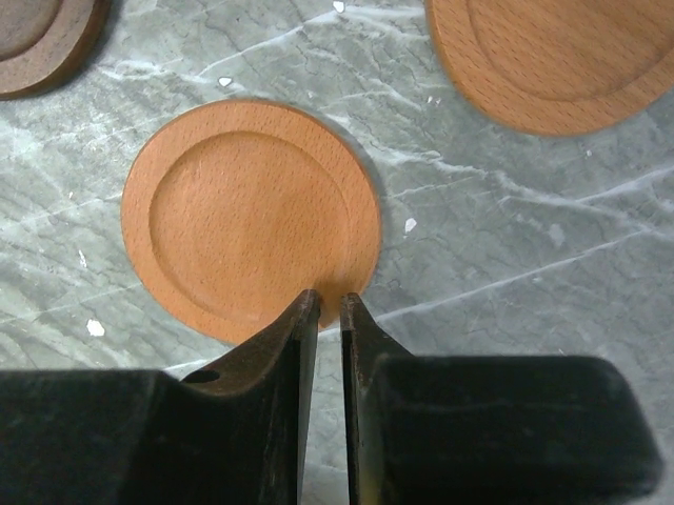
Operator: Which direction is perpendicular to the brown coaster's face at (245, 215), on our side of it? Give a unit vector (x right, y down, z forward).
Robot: x=-0.01, y=0.37, z=-0.93
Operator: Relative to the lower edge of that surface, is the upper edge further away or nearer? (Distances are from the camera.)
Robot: Nearer
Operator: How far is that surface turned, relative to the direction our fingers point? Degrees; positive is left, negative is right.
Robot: 0
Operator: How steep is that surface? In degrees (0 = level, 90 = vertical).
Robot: 1°
